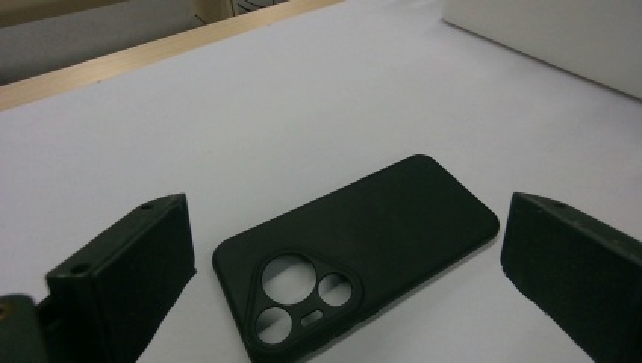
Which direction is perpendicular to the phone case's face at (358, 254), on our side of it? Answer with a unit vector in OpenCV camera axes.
[0.03, -0.66, -0.75]
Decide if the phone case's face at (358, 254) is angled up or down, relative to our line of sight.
Up
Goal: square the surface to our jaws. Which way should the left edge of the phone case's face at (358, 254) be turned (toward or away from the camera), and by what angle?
Turn it 2 degrees away from the camera
